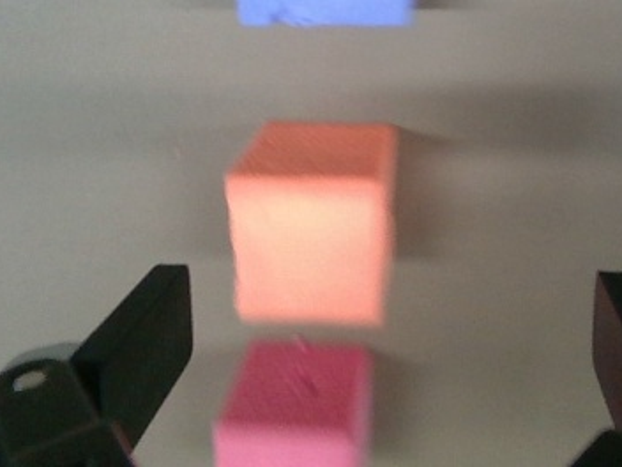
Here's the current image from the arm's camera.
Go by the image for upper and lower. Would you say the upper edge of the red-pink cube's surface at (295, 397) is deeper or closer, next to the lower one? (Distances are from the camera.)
deeper
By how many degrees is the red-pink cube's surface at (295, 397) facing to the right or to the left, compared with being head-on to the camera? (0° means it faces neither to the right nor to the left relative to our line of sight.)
left by 4 deg
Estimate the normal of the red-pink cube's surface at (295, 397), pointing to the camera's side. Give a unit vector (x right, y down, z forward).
(-0.03, -0.86, -0.52)
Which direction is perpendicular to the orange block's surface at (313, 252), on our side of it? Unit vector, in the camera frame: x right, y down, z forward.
(-0.17, 0.47, -0.87)
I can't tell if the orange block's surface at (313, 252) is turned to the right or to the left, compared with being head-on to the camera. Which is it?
left
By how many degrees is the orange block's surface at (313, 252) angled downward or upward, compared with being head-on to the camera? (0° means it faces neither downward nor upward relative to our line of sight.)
down by 30 deg
